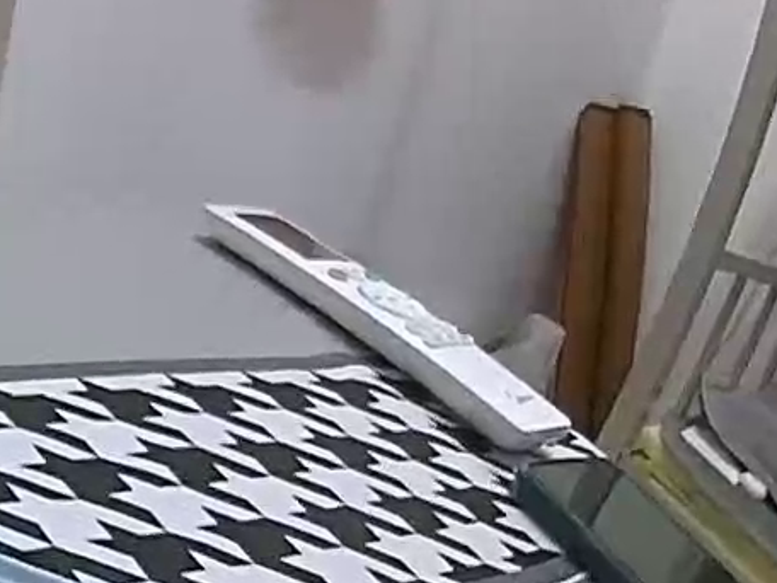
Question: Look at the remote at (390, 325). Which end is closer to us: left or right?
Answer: The right end.

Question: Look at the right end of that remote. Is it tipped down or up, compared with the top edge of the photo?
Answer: Down.

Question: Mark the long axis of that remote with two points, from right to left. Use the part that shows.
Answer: (566, 458) and (203, 205)

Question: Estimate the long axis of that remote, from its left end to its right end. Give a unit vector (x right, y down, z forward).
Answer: x=0.75, y=0.46, z=-0.48

